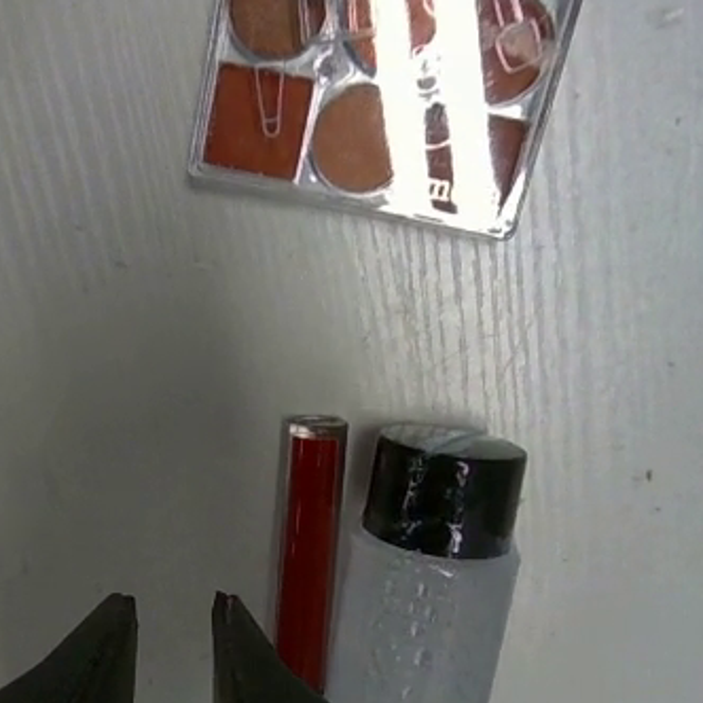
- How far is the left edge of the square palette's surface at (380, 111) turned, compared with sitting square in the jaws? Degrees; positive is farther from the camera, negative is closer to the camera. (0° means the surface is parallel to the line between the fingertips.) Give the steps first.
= Normal (right, down, forward): [0.08, 0.08, -0.99]
Line between the fingertips: [0.99, 0.02, 0.16]
Result: 4
